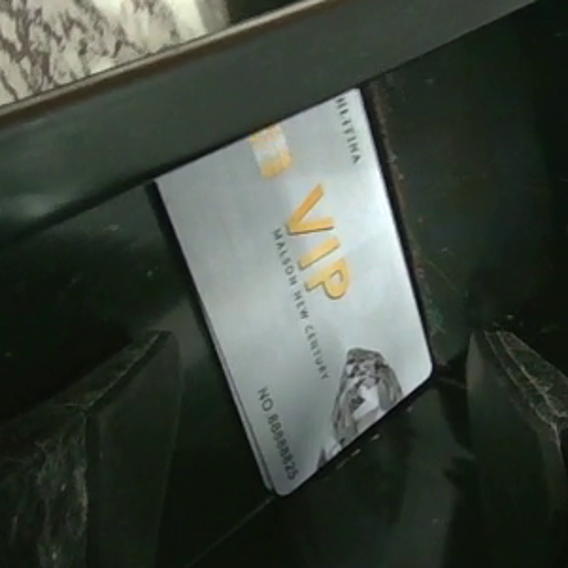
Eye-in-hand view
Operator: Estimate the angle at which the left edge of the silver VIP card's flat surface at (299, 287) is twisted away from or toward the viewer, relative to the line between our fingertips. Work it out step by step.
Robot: Normal (right, down, forward): [0.58, 0.17, -0.80]
Line between the fingertips: [1.00, 0.00, -0.09]
Result: toward by 40°
